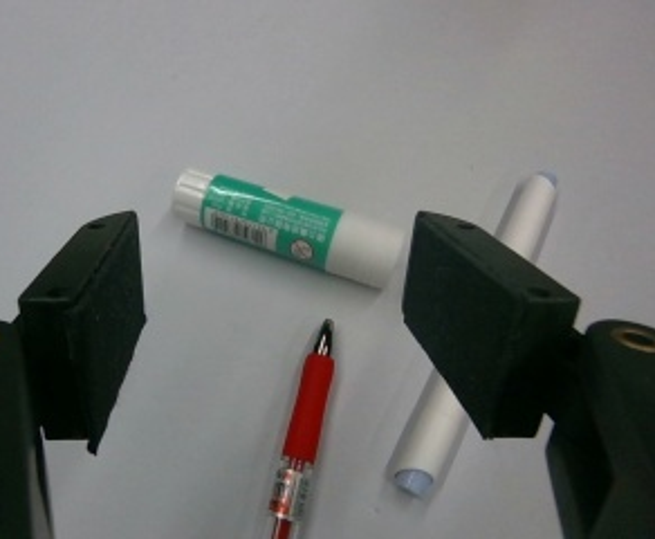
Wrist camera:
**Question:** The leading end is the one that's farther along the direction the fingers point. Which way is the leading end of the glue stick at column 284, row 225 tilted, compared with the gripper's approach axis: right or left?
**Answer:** left

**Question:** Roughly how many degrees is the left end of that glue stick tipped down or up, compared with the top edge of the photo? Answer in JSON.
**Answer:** {"direction": "up", "degrees": 17}

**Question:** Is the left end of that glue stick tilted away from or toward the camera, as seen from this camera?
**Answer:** away

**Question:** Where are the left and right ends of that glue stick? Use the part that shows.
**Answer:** column 174, row 192 and column 397, row 260

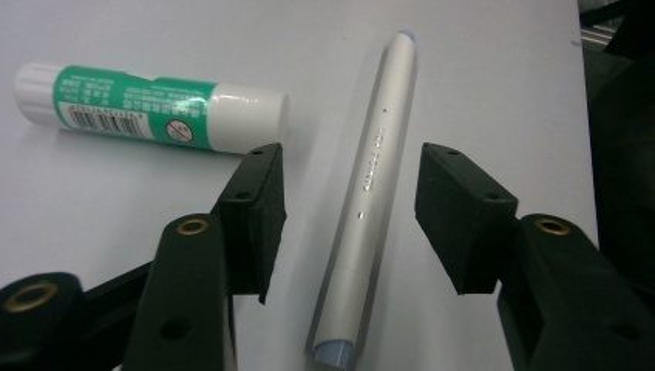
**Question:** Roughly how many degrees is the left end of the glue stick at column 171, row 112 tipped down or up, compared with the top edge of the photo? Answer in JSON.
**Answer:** {"direction": "up", "degrees": 8}

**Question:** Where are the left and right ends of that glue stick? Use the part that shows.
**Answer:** column 15, row 89 and column 284, row 128

